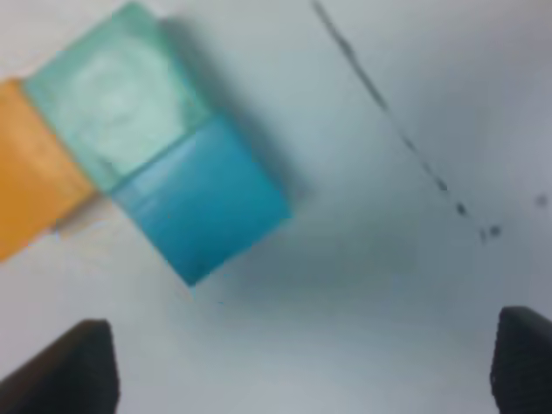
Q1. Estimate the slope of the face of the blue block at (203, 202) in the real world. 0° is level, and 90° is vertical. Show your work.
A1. Normal (right, down, forward): x=0.09, y=0.22, z=-0.97
Up: x=0.06, y=0.22, z=-0.97
Result: 2 deg.

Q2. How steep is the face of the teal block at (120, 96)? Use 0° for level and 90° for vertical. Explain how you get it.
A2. Normal (right, down, forward): x=0.04, y=0.19, z=-0.98
Up: x=0.06, y=0.22, z=-0.97
Result: 2 deg.

